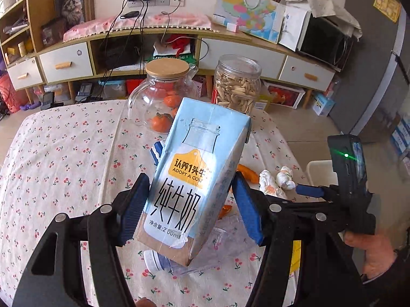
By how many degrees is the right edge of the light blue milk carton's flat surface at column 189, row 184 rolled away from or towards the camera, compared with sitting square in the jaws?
towards by 16 degrees
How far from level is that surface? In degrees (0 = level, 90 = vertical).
35 degrees
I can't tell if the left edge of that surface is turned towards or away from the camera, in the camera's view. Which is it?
away
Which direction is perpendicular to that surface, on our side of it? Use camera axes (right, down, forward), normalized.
(-0.18, -0.13, -0.98)
